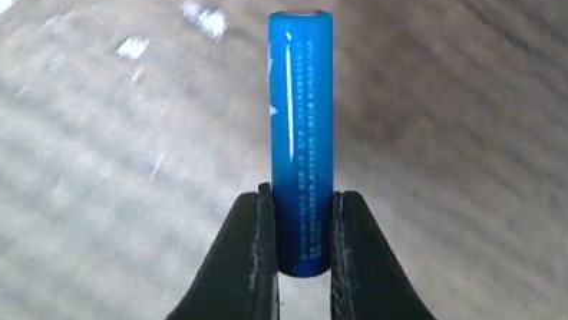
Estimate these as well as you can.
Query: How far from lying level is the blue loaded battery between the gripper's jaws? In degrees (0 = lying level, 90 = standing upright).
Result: 4 deg.
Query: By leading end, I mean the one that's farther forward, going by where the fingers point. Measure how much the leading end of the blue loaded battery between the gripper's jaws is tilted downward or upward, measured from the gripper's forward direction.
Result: Up by 73 deg.
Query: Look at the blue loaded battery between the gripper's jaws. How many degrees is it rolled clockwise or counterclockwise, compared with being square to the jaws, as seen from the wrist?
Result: CCW by 1 deg.
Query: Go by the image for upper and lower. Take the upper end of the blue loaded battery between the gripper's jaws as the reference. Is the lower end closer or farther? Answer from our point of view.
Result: Farther.
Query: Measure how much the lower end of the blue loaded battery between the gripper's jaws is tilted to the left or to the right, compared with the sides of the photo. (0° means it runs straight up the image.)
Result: Right by 1 deg.
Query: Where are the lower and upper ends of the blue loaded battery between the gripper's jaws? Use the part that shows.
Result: x=305, y=275 and x=302, y=10
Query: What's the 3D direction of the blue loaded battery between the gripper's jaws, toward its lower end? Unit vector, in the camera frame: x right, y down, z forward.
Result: x=0.02, y=0.93, z=0.36
